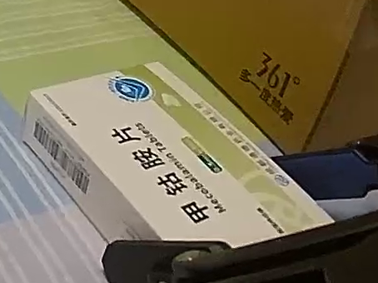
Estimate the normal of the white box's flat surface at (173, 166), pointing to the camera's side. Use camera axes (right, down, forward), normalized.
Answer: (0.28, -0.75, -0.60)
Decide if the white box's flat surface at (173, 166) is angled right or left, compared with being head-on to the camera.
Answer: Right.
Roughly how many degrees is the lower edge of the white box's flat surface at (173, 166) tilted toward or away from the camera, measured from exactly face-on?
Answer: Toward by 49 degrees.
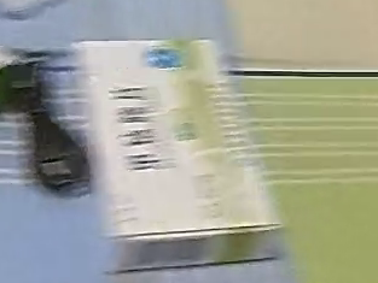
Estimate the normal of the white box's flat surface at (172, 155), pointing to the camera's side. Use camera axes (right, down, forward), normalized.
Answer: (0.17, -0.67, -0.72)
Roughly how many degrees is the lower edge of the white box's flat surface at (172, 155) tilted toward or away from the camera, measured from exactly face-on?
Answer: Toward by 42 degrees.
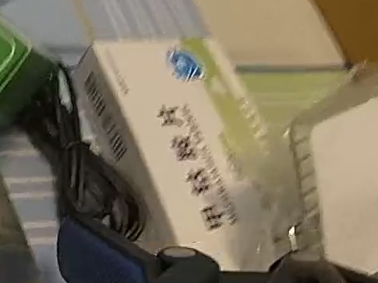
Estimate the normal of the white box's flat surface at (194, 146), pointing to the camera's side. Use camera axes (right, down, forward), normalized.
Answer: (0.51, -0.54, -0.67)
